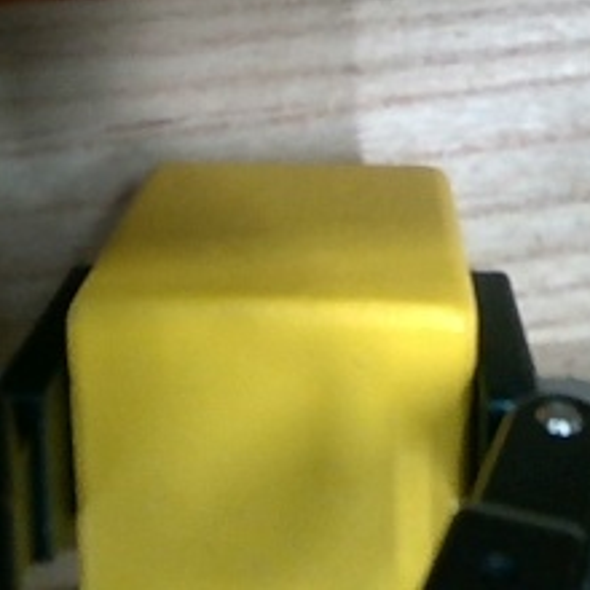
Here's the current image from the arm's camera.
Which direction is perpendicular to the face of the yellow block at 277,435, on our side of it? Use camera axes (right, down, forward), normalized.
[-0.02, 0.42, -0.91]
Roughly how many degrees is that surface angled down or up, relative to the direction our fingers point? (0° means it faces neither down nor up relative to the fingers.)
0°.
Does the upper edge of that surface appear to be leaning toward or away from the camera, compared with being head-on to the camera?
Toward the camera.
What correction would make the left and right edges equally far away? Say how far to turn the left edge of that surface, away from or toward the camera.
Turn it toward the camera by 2°.
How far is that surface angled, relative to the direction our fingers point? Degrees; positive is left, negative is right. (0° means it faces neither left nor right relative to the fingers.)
-2
